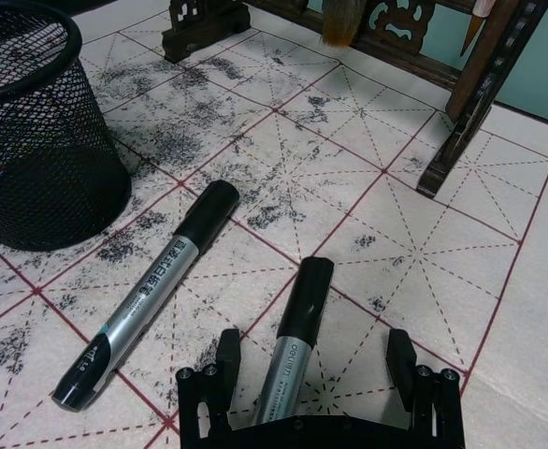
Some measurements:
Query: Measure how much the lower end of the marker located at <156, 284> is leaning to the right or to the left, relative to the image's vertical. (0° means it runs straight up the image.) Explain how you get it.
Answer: Ends: lower <62, 407>; upper <231, 185>
Result: to the left by 37 degrees
